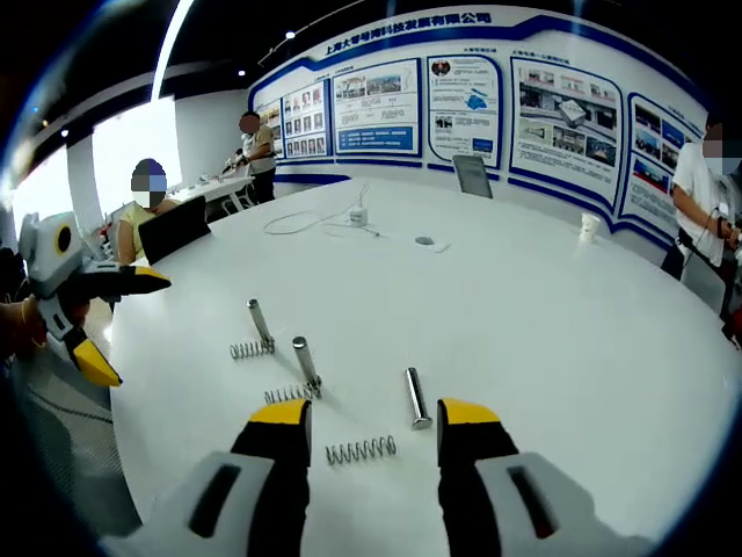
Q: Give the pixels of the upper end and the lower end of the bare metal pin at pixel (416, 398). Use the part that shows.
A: (410, 367) and (423, 428)
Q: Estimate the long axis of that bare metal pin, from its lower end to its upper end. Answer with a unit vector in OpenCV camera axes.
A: (-0.04, -0.44, 0.90)
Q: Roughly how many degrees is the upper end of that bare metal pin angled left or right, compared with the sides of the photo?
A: Left by 12°.
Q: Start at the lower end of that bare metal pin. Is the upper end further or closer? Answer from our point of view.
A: Further.
